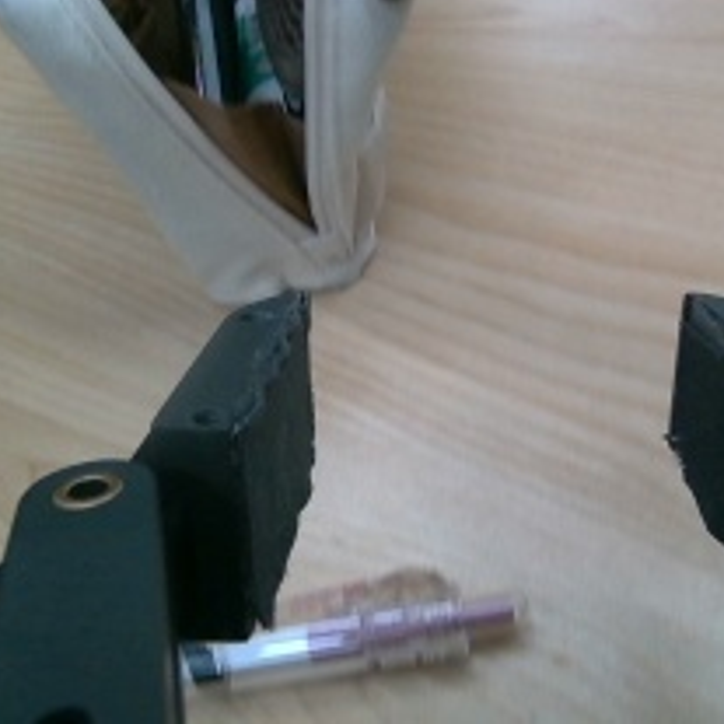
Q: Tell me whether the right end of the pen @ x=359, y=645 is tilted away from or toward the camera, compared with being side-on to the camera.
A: toward
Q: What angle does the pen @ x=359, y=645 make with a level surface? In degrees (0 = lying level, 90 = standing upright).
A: 1 degree
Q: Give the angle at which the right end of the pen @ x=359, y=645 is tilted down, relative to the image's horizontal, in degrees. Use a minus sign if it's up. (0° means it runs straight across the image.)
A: -11
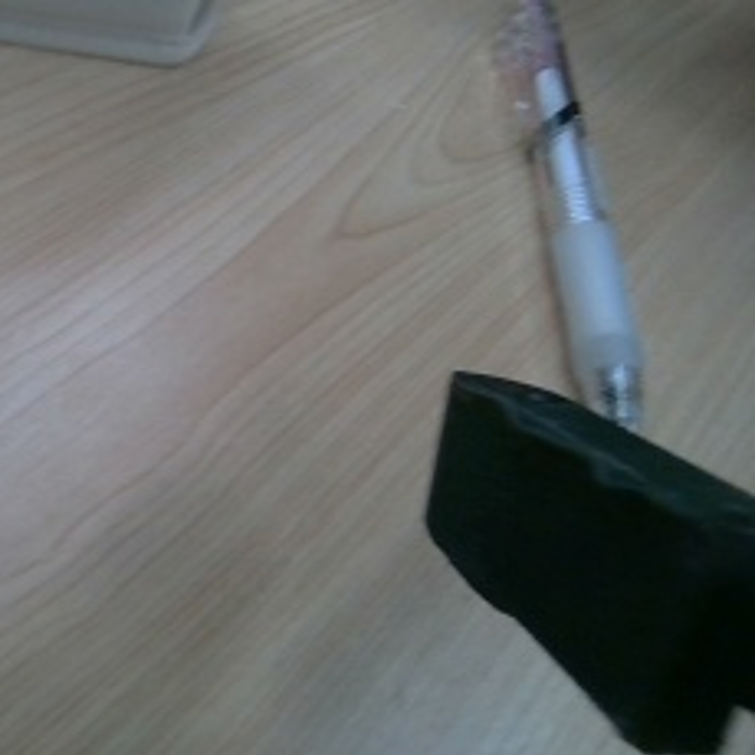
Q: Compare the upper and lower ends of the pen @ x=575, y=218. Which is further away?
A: upper
